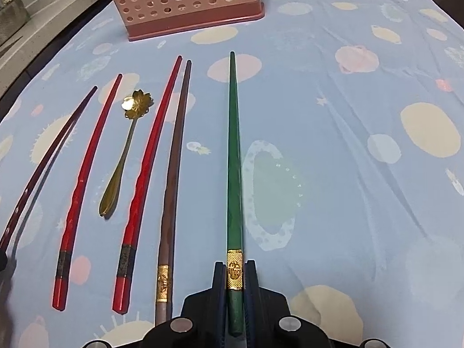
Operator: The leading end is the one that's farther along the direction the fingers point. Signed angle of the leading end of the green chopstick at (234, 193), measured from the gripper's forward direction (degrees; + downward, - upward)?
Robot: -42
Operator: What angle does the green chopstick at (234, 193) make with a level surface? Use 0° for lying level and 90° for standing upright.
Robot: 4°
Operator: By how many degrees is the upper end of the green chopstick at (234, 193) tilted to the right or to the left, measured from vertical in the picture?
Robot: to the left by 1°
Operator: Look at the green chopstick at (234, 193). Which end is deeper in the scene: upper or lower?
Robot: the upper end
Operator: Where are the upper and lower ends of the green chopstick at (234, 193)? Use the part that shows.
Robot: (232, 51) and (236, 336)
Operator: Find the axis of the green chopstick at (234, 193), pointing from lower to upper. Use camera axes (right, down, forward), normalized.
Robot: x=-0.01, y=-0.77, z=0.63
